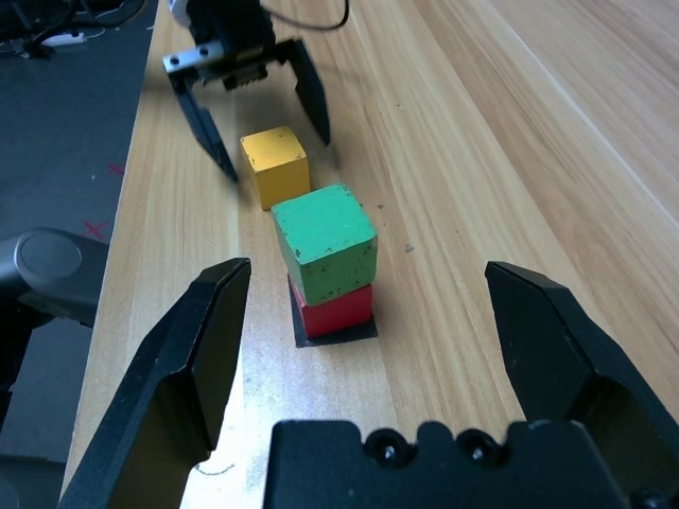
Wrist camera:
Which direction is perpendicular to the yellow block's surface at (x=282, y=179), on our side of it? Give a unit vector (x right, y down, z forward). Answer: (0.37, 0.69, -0.62)
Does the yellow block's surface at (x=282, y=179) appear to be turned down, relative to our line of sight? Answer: yep
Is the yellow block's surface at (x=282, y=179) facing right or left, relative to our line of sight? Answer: right
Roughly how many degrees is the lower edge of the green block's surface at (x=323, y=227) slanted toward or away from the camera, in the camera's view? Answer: 42° toward the camera
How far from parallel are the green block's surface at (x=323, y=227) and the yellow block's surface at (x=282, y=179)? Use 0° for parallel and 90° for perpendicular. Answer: 88°
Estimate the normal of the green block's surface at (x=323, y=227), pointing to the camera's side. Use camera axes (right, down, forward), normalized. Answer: (-0.04, -0.62, -0.79)
